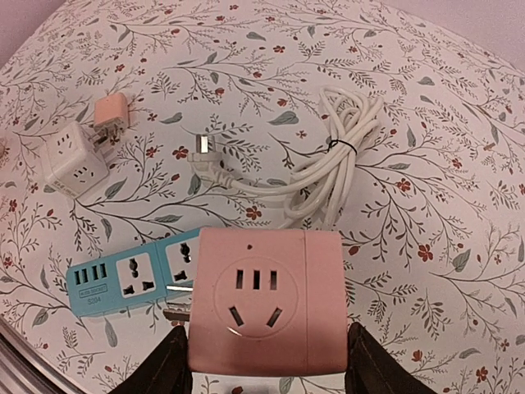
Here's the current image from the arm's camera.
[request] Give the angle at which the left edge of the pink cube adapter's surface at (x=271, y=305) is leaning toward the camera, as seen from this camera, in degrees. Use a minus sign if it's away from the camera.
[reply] 2
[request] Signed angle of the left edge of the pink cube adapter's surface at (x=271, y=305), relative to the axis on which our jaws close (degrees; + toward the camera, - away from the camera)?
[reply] 1
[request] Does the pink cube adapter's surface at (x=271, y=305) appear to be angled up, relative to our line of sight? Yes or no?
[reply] Yes.
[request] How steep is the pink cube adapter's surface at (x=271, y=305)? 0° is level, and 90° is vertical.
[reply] 10 deg.
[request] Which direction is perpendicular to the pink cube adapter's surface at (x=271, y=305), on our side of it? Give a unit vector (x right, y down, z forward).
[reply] x=0.01, y=-0.52, z=-0.86
